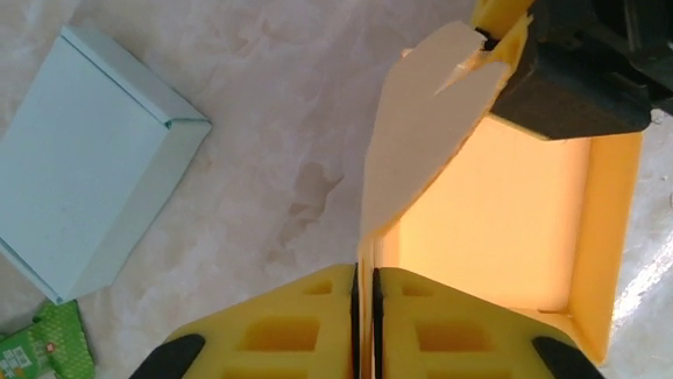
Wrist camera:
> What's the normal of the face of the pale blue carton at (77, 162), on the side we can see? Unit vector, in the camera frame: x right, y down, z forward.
[-0.28, 0.17, -0.94]
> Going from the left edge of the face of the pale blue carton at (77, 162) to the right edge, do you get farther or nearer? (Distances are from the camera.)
Nearer
